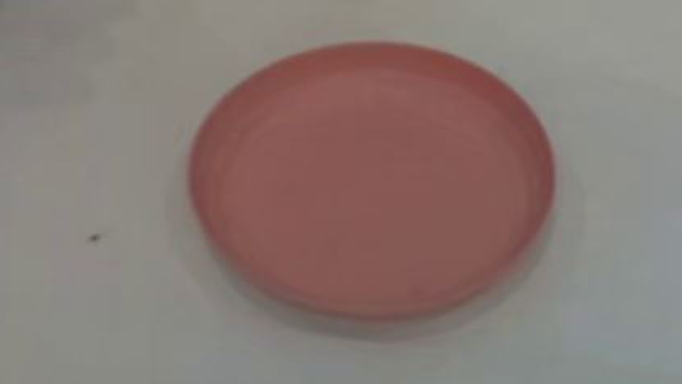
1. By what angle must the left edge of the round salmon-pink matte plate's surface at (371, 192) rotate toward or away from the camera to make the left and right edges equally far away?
turn it toward the camera by 4°
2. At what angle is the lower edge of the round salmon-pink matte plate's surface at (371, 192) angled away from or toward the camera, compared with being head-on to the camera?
toward by 42°
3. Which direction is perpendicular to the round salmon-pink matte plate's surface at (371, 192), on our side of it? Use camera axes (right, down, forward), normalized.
x=-0.07, y=-0.67, z=-0.74
